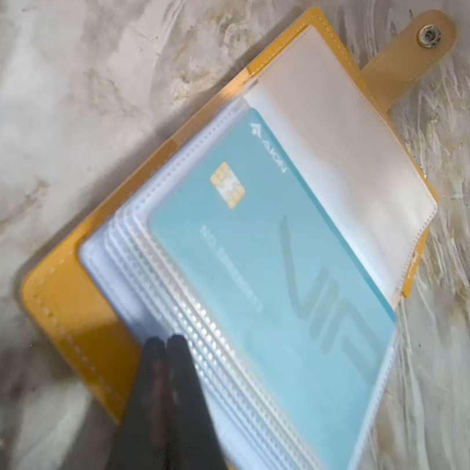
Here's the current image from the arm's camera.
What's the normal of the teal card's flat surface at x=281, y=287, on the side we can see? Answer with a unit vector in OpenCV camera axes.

[0.65, -0.11, -0.75]

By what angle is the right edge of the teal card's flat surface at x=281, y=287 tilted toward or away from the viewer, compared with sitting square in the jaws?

30 degrees away from the viewer

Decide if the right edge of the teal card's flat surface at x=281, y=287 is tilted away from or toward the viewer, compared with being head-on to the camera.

away from the viewer

